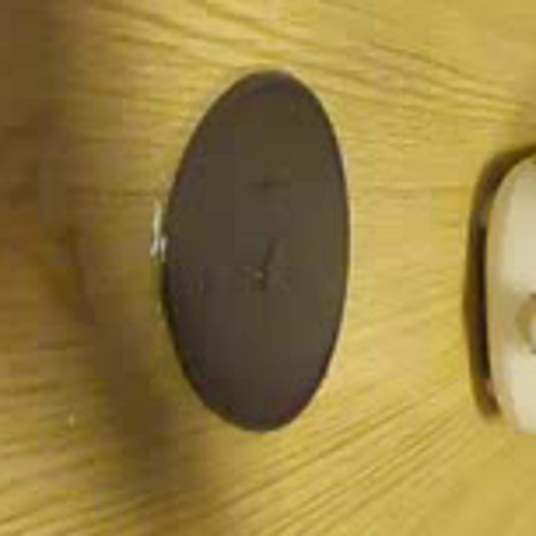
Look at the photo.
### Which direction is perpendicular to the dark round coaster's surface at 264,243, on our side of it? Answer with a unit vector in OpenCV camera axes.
(0.87, 0.11, -0.49)

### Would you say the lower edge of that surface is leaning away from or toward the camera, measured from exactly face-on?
away

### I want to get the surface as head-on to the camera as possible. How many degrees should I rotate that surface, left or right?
turn it 60° left

